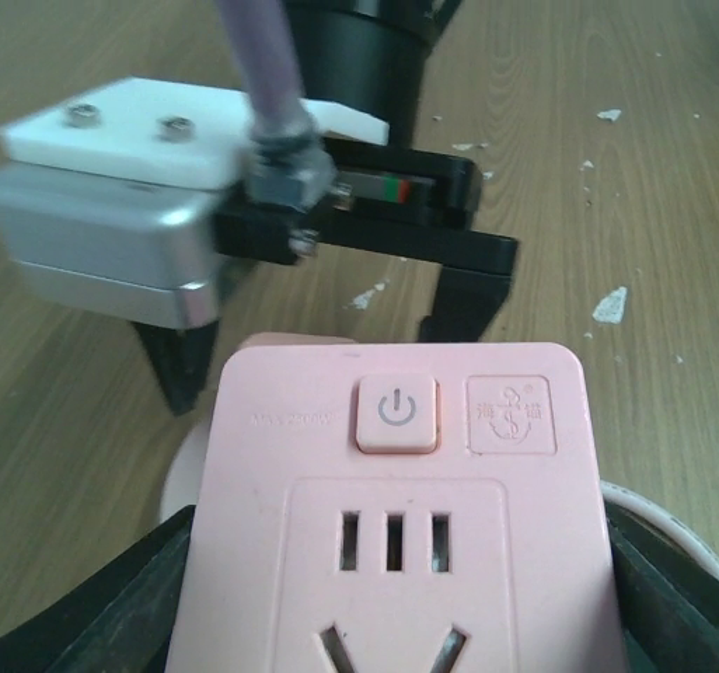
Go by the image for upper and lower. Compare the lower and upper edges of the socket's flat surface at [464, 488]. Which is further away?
the upper edge

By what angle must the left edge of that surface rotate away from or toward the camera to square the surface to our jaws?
turn it toward the camera by 2 degrees

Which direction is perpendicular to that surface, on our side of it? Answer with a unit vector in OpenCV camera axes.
x=-0.11, y=-0.50, z=-0.86

